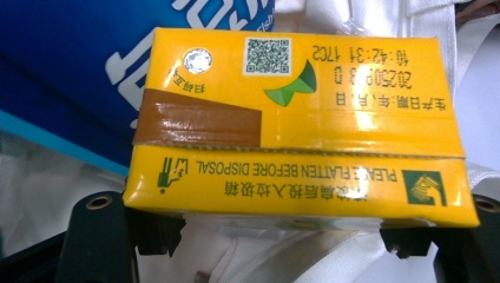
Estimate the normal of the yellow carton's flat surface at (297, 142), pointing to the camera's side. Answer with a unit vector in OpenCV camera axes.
(-0.03, -0.27, -0.96)
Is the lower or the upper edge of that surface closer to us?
Lower.
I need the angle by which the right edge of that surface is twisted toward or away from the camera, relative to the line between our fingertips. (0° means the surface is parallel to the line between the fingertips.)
Toward by 2°.
